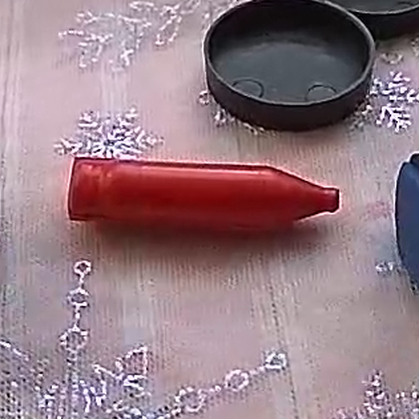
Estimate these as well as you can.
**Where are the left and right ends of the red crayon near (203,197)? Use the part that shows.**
(68,189) and (338,202)

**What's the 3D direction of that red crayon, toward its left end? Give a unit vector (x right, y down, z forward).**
[-1.00, -0.05, 0.03]

